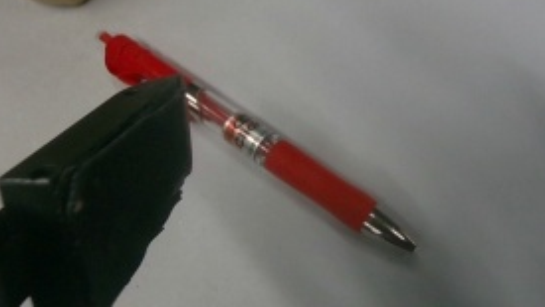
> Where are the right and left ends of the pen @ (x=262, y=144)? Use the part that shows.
(x=415, y=247) and (x=100, y=34)
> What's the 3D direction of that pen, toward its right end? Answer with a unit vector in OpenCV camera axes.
x=0.76, y=0.52, z=-0.40
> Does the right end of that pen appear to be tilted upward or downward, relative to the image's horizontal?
Down
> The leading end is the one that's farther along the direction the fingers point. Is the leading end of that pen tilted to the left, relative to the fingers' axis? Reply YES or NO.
YES
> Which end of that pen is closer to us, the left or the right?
Right
